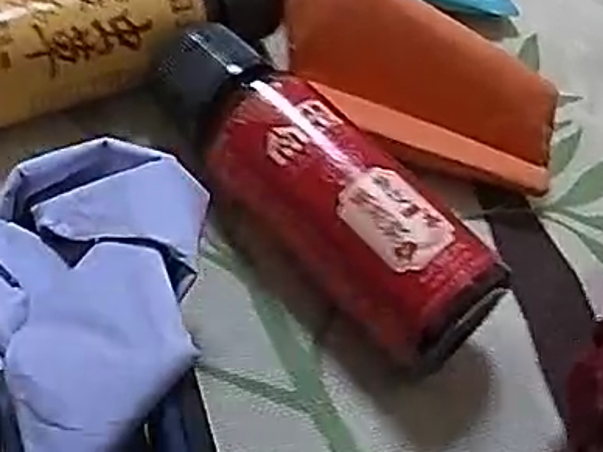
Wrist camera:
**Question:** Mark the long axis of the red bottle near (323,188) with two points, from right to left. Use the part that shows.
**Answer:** (469,337) and (172,43)

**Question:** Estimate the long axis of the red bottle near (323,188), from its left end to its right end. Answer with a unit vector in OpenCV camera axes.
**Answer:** x=0.65, y=0.67, z=-0.35

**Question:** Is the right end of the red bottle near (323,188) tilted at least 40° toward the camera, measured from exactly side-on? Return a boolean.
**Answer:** False

